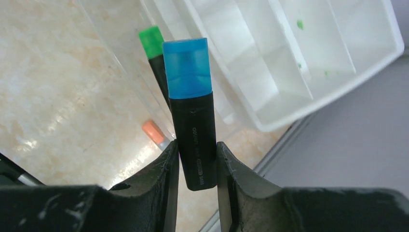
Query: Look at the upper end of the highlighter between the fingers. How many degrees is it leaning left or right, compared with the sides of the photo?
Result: Left by 6°
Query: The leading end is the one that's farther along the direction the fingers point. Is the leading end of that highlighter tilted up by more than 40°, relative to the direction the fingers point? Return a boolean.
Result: True
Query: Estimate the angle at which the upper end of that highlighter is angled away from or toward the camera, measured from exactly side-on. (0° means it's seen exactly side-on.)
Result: Toward by 23°
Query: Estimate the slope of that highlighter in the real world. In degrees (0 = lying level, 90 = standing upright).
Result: 15°
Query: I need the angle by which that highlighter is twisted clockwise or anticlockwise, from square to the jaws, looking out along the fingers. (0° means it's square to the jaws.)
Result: Anticlockwise by 6°
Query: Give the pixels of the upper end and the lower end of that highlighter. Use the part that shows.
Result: (185, 39) and (201, 190)
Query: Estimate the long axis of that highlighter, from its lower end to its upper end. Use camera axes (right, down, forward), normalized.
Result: x=-0.08, y=-0.93, z=-0.36
